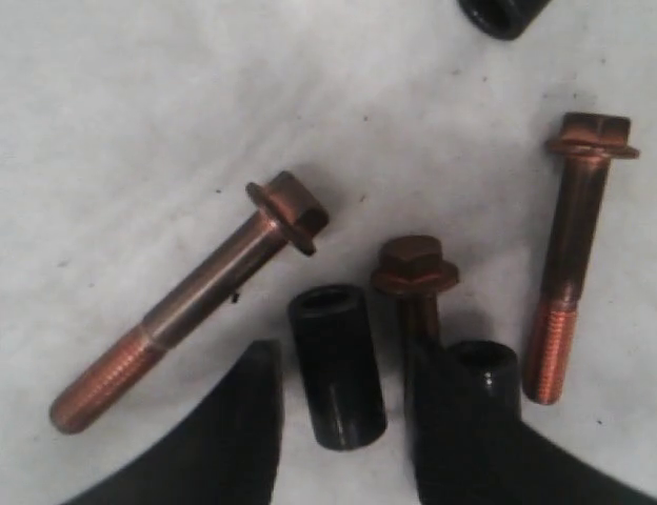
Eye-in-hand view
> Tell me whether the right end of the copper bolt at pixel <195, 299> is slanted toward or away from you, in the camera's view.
Toward.
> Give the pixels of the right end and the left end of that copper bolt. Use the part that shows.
<309, 192> and <57, 428>
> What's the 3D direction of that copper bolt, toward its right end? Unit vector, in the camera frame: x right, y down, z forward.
[0.73, -0.67, -0.14]
